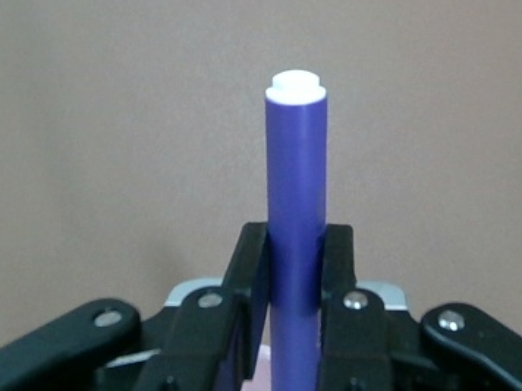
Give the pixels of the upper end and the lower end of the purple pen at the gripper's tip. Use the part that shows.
(297, 70) and (295, 390)
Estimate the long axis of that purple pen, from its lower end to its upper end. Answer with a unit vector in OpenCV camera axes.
[-0.02, -0.91, -0.42]
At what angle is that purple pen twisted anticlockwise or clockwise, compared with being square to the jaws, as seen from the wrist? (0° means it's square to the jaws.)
clockwise by 2 degrees
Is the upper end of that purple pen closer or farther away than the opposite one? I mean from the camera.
closer
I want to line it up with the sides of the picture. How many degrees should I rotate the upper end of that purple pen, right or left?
0 degrees
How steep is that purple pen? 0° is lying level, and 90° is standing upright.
34 degrees
